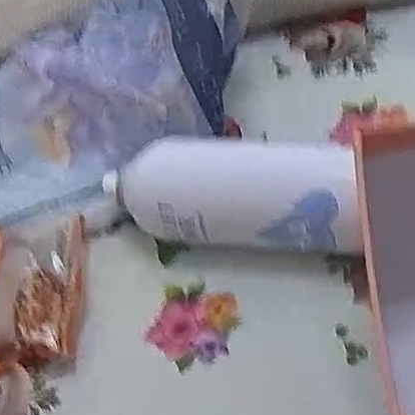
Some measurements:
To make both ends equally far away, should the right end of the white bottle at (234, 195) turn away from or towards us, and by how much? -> Turn it 21 degrees away from us.
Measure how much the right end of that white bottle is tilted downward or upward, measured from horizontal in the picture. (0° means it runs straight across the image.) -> 6 degrees down.
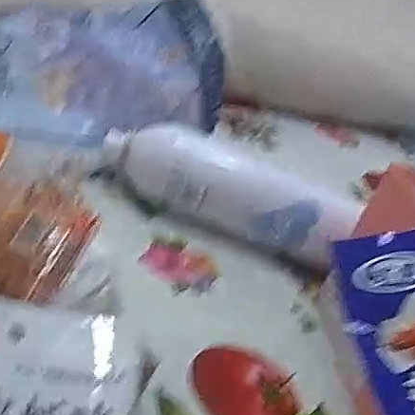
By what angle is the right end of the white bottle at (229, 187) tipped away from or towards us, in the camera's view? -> 5 degrees away.
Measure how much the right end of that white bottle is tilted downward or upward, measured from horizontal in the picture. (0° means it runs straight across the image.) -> 24 degrees down.
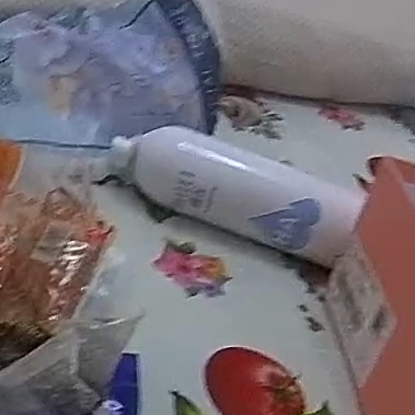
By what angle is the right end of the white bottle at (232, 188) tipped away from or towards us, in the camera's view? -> 5 degrees away.
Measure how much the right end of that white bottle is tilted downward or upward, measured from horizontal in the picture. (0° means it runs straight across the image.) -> 21 degrees down.
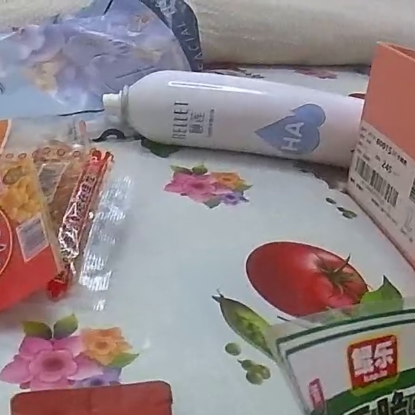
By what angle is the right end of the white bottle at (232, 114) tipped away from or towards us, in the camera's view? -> 4 degrees away.
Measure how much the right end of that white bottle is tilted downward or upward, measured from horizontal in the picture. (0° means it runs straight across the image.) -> 7 degrees down.
